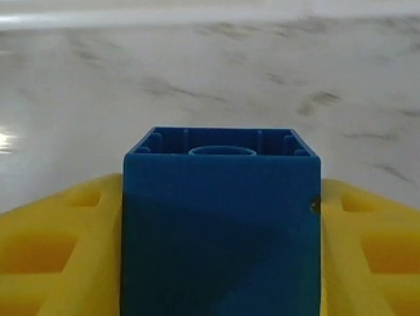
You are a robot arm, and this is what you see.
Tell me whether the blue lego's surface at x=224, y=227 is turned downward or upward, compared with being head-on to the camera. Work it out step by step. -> Normal (right, down, forward): (-0.02, 0.15, -0.99)
Result: down
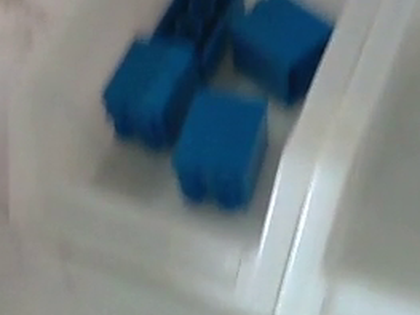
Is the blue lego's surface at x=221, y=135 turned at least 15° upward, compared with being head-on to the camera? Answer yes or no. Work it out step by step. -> Normal (right, down, forward): (-0.13, -0.50, -0.85)
Result: yes
